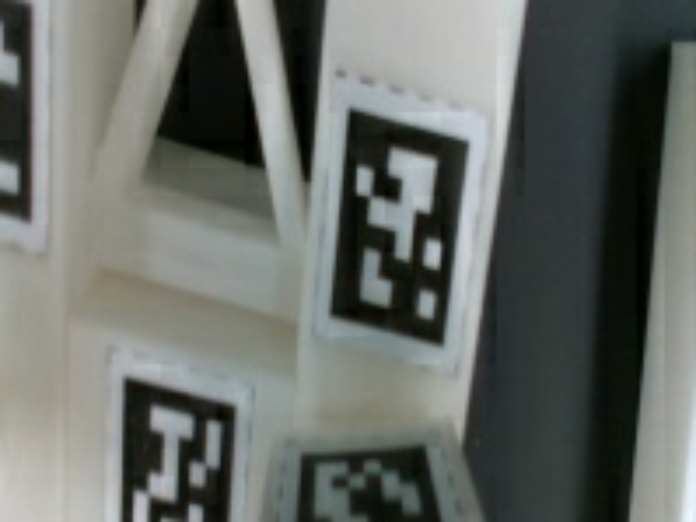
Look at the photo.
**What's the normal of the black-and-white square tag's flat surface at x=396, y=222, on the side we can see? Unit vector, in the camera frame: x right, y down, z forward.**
x=-0.01, y=0.25, z=-0.97

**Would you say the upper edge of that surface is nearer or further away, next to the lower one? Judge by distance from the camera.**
Nearer.

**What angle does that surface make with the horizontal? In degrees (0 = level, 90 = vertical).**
1°.

